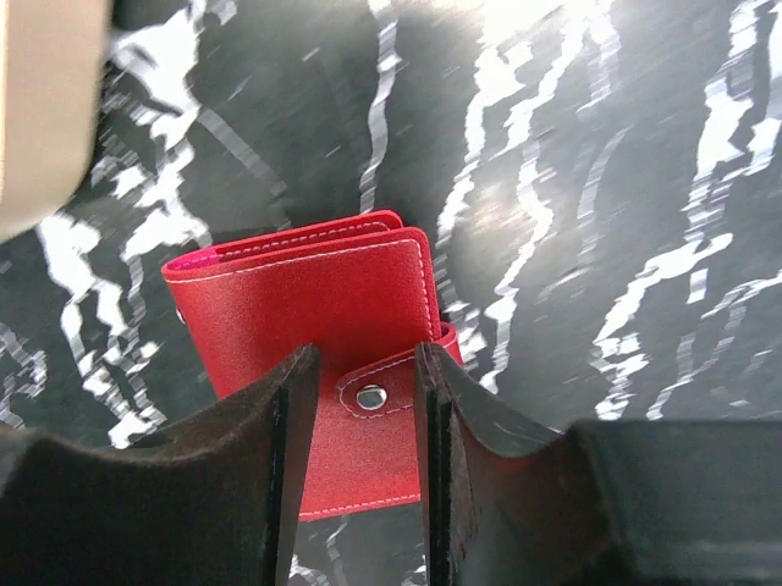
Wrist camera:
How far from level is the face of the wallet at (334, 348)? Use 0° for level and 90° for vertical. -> 5°.
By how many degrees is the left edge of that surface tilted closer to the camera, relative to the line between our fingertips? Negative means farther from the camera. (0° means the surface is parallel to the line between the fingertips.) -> 2
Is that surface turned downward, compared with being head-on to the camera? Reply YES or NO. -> YES
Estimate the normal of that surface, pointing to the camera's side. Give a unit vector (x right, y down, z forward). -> [0.07, 0.41, -0.91]
